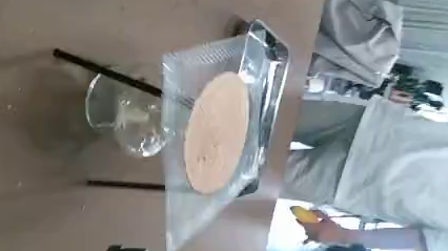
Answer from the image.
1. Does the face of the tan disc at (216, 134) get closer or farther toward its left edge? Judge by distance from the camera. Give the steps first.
Normal (right, down, forward): (0.86, 0.19, -0.47)
Result: closer
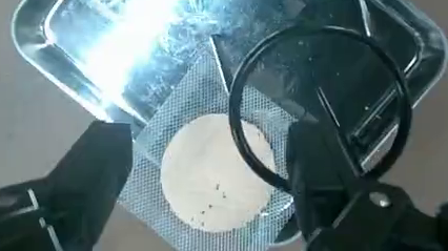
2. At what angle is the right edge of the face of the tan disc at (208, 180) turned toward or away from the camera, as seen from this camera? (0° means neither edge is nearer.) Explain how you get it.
Normal (right, down, forward): (0.06, 0.17, -0.98)
Result: away from the camera by 1 deg
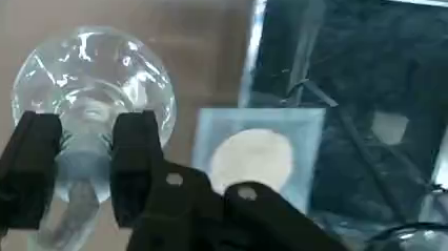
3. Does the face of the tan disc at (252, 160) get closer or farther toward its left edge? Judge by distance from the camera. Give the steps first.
Normal (right, down, forward): (0.30, 0.49, -0.82)
Result: closer
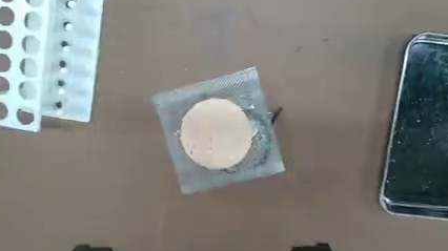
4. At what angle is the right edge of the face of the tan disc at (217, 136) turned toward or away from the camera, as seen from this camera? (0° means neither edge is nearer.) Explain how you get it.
Normal (right, down, forward): (-0.08, 0.19, -0.98)
Result: toward the camera by 6 deg
